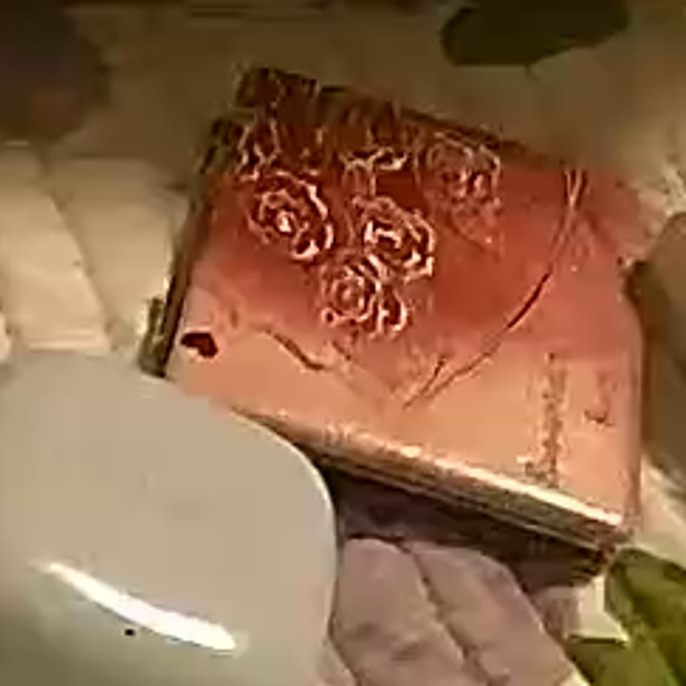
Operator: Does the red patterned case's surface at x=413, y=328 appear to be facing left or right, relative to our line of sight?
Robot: right
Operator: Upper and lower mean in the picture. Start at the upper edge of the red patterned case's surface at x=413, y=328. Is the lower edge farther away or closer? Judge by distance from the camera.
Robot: closer
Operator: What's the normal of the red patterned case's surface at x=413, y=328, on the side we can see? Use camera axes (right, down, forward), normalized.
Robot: (0.27, -0.65, -0.71)
